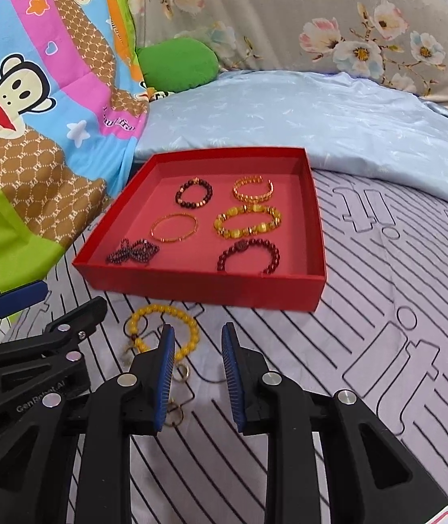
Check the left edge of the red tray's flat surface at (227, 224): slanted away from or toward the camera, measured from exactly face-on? Away
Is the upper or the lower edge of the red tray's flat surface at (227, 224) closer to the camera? Lower
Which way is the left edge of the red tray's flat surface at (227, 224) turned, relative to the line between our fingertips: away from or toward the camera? Away
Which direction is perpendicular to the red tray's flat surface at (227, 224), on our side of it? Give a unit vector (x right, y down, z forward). [-0.13, -0.65, -0.75]
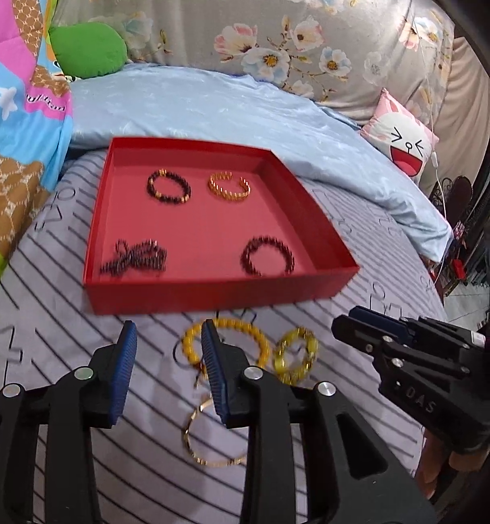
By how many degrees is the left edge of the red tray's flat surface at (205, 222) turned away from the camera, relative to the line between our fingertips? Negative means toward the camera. -5
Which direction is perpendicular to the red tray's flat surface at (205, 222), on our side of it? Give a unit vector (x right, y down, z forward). [0.33, -0.63, -0.70]
